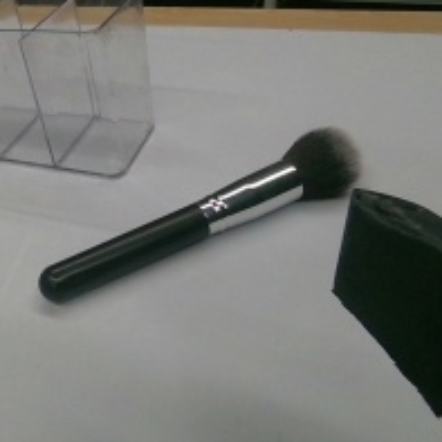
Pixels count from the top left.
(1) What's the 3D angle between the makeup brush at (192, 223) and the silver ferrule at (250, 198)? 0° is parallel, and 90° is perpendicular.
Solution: 1 degree
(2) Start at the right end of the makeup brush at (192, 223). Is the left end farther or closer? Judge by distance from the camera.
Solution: closer
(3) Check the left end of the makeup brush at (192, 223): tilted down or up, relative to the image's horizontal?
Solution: down
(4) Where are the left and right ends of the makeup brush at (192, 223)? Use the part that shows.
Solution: (41, 290) and (356, 151)
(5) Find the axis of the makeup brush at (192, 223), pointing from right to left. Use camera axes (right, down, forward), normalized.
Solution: x=-0.85, y=0.39, z=-0.36
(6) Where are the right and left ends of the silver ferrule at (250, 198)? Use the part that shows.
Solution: (299, 175) and (203, 219)
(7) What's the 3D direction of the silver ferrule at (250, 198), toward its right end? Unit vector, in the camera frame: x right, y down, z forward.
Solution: x=0.84, y=-0.40, z=0.37
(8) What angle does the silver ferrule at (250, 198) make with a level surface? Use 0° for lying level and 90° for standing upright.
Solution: 2 degrees
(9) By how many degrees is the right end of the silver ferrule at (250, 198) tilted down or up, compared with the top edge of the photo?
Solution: up by 24 degrees
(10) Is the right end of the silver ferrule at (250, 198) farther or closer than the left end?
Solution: farther
